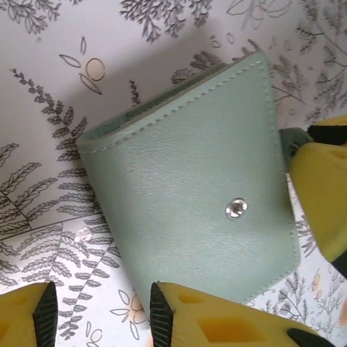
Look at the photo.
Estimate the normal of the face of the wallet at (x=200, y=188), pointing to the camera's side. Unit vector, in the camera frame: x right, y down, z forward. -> [0.53, 0.28, -0.80]
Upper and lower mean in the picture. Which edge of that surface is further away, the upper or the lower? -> lower
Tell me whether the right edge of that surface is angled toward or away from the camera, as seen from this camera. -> away
